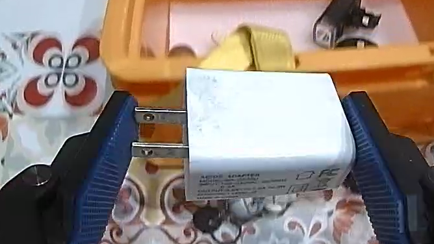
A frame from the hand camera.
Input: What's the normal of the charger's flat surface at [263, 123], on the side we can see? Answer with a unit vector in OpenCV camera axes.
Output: (0.01, -0.39, -0.92)
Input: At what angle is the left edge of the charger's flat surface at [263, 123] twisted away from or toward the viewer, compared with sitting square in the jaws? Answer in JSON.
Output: {"direction": "toward", "degrees": 2}
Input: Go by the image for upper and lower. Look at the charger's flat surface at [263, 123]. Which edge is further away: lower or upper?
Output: The upper edge.
